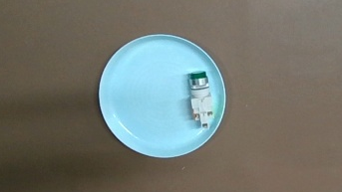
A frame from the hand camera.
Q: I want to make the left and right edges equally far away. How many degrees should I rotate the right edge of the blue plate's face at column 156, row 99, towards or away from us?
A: turn it 7° away from us
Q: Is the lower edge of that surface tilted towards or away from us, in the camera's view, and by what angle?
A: 12° away
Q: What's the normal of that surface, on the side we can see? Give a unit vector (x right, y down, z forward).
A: x=-0.08, y=0.19, z=-0.98
